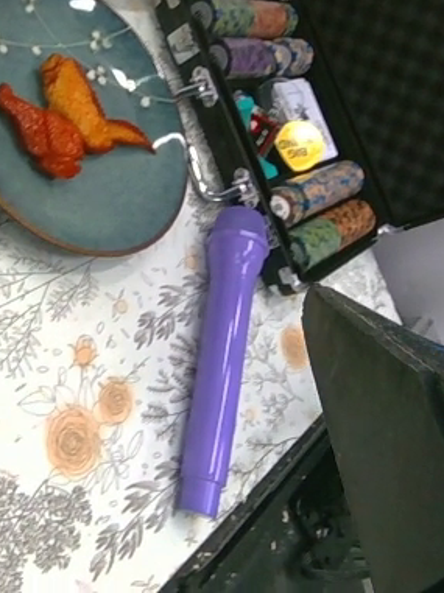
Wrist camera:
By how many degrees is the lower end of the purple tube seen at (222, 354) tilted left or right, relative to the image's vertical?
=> 9° left.
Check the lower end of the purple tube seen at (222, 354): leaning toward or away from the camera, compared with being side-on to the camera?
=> Toward the camera.
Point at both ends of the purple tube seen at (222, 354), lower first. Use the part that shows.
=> (197, 514) and (244, 207)
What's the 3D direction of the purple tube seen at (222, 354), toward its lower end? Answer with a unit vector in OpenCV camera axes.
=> x=-0.15, y=0.90, z=-0.41
